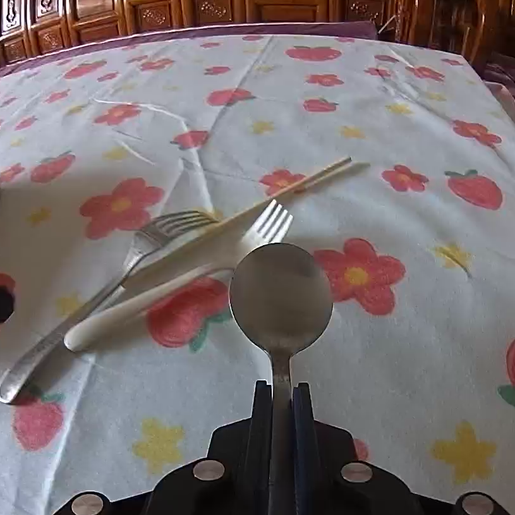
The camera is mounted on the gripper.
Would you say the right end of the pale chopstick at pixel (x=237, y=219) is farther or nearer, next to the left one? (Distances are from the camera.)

farther

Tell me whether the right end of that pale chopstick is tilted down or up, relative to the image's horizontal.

up

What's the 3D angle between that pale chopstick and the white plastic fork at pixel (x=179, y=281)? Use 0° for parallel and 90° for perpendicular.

3°

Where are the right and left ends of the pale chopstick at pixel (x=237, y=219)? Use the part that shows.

(x=352, y=159) and (x=125, y=284)

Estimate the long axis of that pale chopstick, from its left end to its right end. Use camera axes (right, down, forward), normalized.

x=0.80, y=-0.48, z=0.36

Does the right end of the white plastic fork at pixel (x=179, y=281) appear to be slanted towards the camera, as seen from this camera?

no

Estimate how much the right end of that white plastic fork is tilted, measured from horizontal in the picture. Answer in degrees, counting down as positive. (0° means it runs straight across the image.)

-29

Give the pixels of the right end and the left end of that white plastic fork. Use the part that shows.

(x=295, y=220) and (x=66, y=346)

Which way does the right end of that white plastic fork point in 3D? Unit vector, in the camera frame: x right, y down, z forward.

x=0.82, y=-0.44, z=0.36

